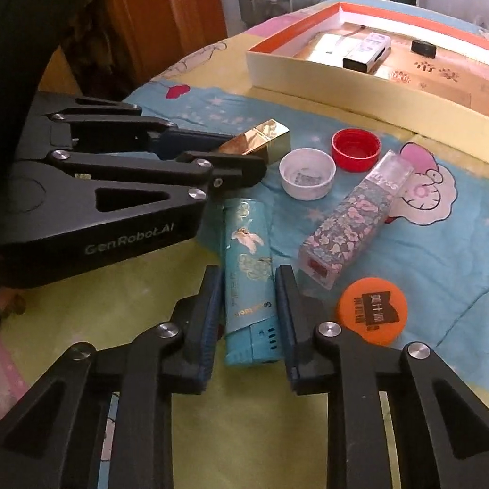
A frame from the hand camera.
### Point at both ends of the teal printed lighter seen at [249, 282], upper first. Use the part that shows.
[245, 198] and [253, 365]

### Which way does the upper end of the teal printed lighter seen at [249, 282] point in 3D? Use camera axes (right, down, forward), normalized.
x=-0.03, y=-0.81, z=0.59

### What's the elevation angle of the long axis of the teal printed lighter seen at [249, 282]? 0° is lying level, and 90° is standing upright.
5 degrees

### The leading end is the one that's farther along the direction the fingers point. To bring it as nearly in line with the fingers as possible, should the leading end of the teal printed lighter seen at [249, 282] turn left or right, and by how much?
turn it right by 3 degrees

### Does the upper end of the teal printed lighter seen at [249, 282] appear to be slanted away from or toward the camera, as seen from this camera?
away from the camera

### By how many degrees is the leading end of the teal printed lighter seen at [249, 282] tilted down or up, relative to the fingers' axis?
up by 30 degrees

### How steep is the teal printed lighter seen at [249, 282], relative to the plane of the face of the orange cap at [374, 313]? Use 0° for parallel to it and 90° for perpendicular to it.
3 degrees

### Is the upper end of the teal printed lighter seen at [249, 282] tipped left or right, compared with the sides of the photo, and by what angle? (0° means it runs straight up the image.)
left by 3 degrees

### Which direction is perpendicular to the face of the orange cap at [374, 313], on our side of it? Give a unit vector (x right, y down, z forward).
x=-0.17, y=-0.54, z=-0.82

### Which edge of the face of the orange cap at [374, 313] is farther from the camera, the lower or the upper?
the upper edge

